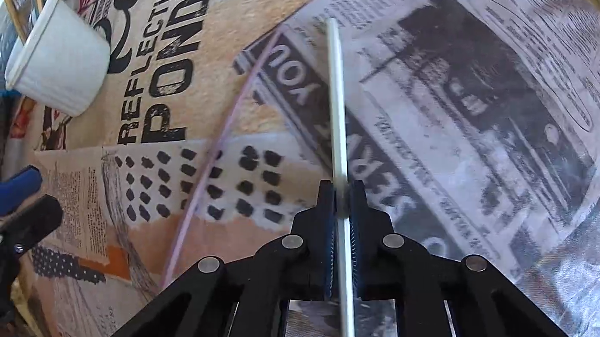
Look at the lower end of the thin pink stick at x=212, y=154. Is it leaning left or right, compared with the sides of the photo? Left.
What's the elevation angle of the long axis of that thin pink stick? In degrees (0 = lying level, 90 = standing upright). 0 degrees.
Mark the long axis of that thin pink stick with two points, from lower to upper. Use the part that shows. x=163, y=291 and x=282, y=25
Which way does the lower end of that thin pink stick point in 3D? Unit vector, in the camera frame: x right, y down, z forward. (-0.40, 0.91, -0.05)
